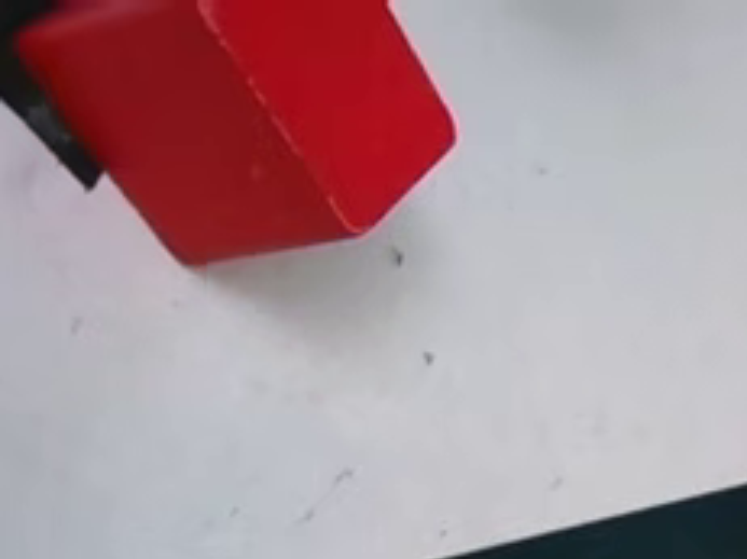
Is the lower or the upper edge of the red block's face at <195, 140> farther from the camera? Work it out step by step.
Normal (right, down, forward): (-0.54, 0.54, -0.65)
Result: The lower edge.
